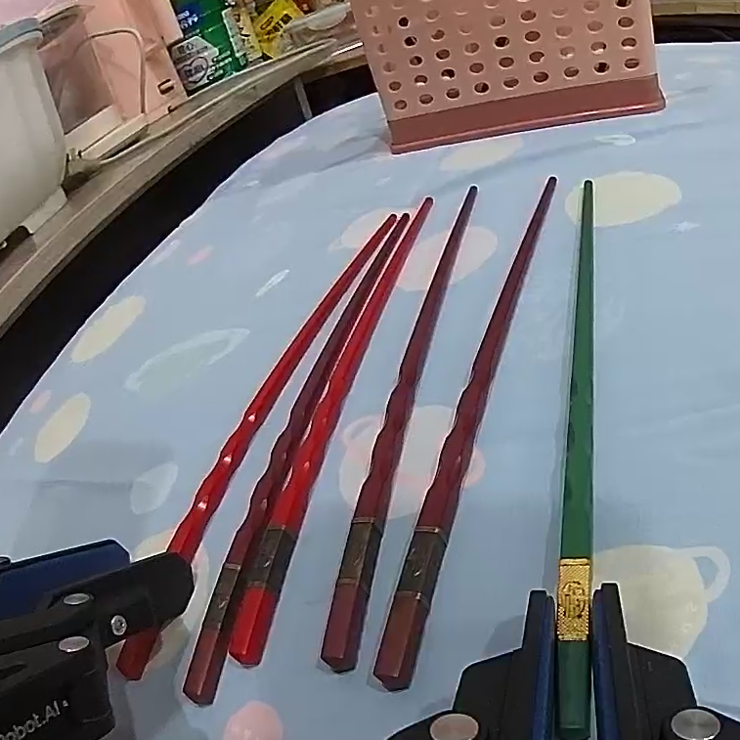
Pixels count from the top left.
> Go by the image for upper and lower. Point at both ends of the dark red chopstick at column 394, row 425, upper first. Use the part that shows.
column 474, row 186 and column 335, row 670
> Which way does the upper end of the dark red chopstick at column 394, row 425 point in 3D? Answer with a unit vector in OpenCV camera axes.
[0.24, -0.65, 0.72]
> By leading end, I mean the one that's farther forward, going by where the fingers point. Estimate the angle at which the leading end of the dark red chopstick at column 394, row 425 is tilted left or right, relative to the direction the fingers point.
0 degrees
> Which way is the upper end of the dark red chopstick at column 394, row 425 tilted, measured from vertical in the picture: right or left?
right
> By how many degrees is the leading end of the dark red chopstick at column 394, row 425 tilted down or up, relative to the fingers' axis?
34 degrees up
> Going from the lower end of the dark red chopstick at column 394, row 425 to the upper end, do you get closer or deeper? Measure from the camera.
deeper
